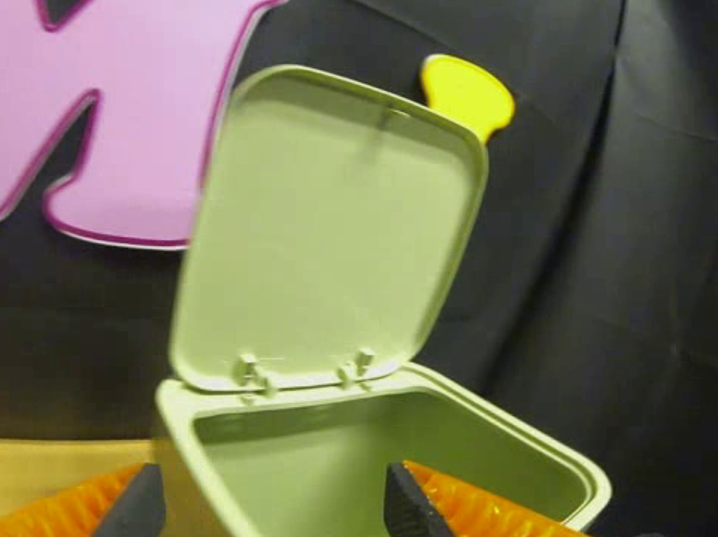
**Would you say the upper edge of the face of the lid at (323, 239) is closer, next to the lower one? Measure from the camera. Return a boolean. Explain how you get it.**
Normal (right, down, forward): (0.57, 0.30, -0.76)
Result: true

